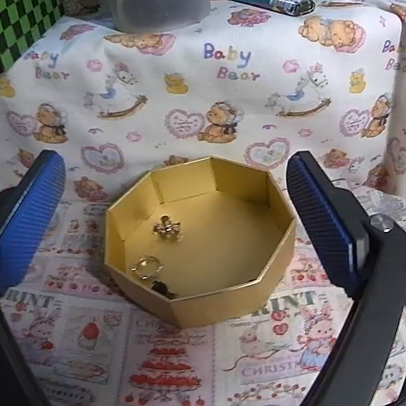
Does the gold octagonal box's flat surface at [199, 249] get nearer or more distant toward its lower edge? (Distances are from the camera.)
Nearer.
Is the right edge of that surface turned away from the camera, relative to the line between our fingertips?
No.
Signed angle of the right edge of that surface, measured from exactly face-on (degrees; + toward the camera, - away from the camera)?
8
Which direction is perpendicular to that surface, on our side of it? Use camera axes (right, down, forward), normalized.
x=-0.12, y=-0.67, z=-0.74
